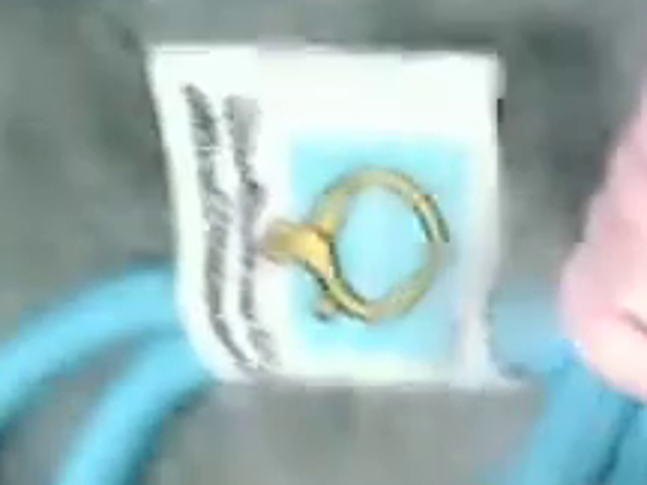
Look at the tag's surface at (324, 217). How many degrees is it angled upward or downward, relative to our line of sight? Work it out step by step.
Normal (right, down, forward): [-0.24, 0.25, -0.94]
Result: down by 14°
